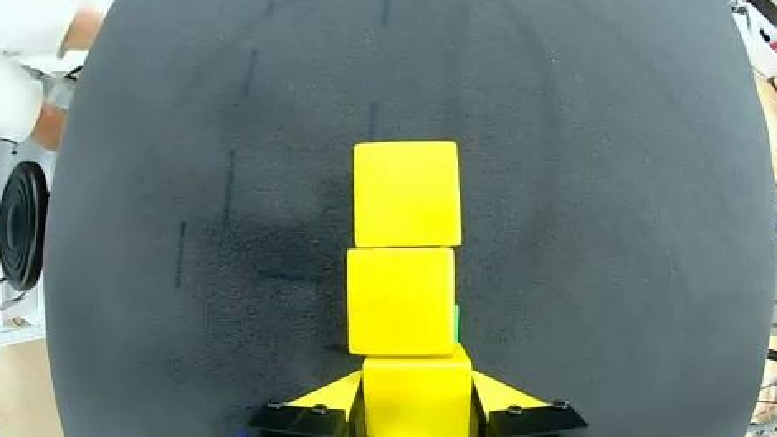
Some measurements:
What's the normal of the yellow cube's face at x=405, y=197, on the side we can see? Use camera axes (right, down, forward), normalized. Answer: (-0.06, -0.12, -0.99)
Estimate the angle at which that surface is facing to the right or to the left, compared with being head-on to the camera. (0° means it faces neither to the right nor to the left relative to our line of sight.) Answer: 1° left.
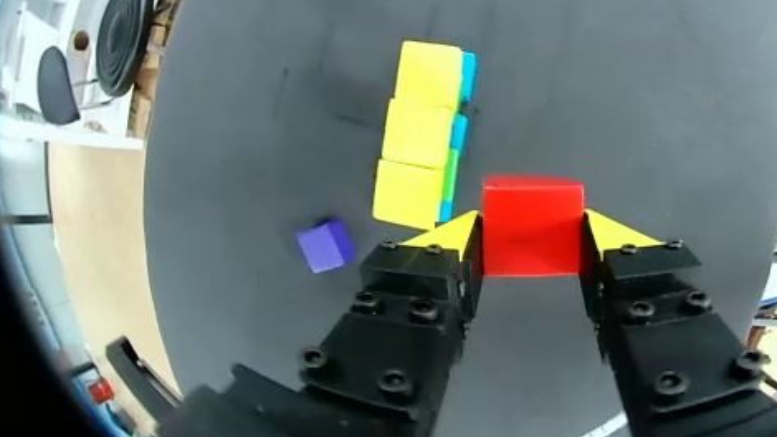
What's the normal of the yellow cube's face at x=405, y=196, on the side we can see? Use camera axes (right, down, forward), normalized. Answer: (-0.22, 0.23, -0.95)
